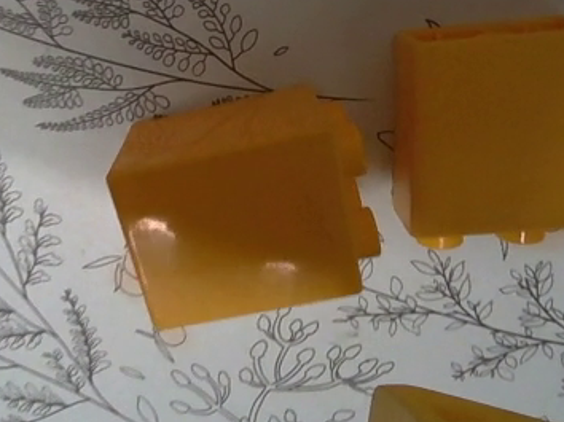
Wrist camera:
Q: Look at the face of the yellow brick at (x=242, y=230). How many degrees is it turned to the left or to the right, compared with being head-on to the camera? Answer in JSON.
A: {"direction": "right", "degrees": 3}
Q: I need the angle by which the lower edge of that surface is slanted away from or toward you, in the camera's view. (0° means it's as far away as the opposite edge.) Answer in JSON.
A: {"direction": "away", "degrees": 24}
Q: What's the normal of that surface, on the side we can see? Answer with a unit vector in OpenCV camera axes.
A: [0.10, 0.37, -0.92]
